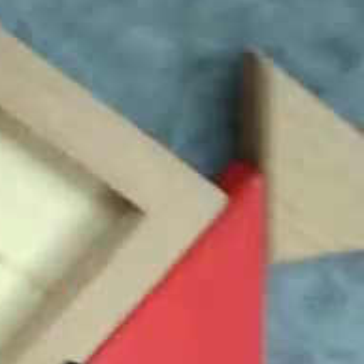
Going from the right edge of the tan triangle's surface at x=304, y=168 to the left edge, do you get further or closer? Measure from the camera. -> closer
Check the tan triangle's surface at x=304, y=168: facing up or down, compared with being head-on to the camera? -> down
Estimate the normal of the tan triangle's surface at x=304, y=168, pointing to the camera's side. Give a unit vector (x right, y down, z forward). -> [0.40, 0.30, -0.87]
